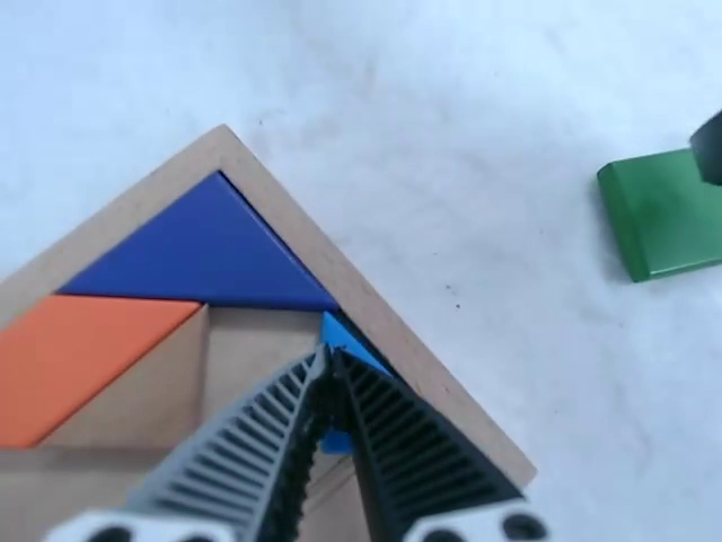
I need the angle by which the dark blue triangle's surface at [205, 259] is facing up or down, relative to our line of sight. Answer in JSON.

{"direction": "up", "degrees": 12}

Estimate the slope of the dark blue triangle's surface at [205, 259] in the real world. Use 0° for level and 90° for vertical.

1°

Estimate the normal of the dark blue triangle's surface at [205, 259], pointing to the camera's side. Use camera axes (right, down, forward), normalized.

[0.12, -0.18, -0.98]

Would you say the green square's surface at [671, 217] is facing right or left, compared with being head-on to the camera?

Right

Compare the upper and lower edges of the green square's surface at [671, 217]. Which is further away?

Upper

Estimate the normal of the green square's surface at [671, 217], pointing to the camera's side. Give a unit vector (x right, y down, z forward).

[0.08, -0.21, -0.97]

